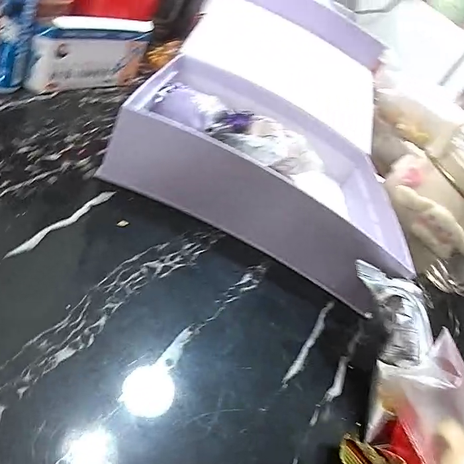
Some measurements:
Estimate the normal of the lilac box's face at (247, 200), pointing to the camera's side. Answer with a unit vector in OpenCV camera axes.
(-0.08, 0.52, -0.85)
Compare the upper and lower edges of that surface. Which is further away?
Lower
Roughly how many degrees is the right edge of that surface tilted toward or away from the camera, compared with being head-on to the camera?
3° toward
